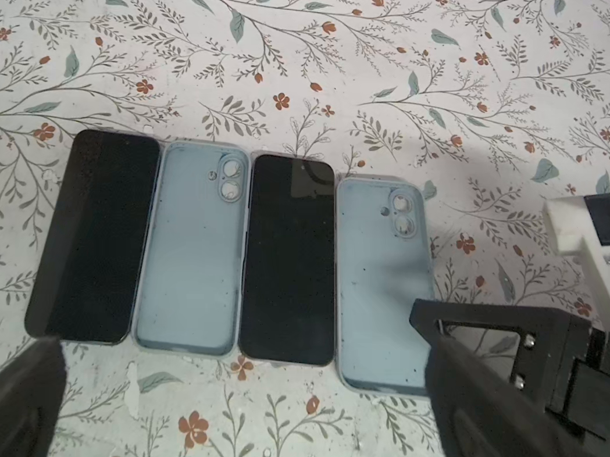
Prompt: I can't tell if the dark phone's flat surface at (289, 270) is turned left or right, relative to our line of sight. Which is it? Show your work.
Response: Normal (right, down, forward): [0.27, -0.20, -0.94]
Result: Right

